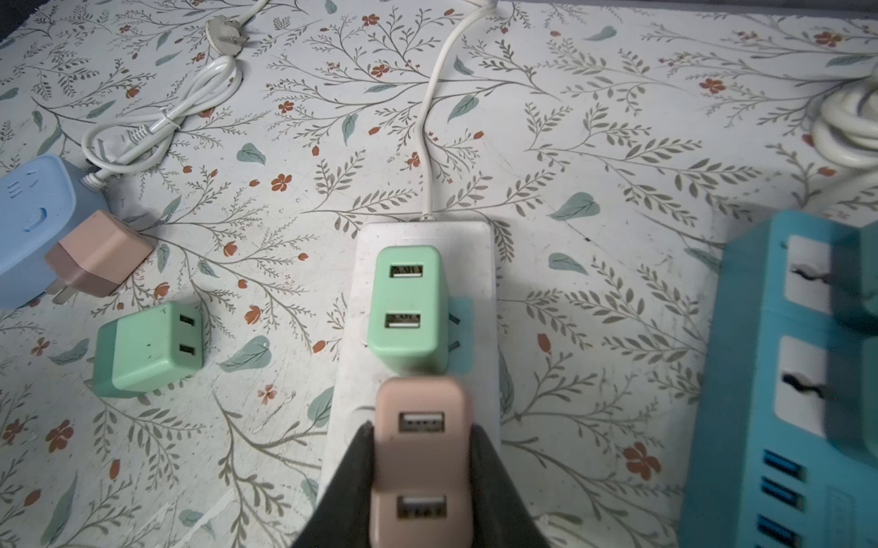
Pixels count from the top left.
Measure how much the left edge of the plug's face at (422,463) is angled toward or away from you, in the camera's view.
Toward me by 1 degree
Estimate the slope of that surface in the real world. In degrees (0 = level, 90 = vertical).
10 degrees
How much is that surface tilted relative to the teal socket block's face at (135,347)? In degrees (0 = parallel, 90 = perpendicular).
8 degrees
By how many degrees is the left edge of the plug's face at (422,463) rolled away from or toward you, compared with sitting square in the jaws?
0 degrees
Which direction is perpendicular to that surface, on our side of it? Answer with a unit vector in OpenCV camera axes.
[0.06, -0.31, -0.95]
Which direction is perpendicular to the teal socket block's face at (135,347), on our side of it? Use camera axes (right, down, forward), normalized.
[-0.05, -0.40, -0.91]
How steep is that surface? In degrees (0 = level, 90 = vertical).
2 degrees
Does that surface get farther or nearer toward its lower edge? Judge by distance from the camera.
Nearer
